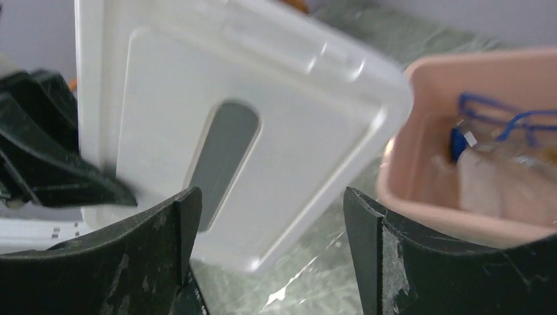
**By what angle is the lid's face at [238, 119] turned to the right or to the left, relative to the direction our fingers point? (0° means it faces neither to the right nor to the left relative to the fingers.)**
2 degrees to the left

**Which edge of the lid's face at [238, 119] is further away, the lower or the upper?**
the lower edge

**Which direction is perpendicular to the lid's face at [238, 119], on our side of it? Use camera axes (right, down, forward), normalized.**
[-0.06, 0.65, -0.76]

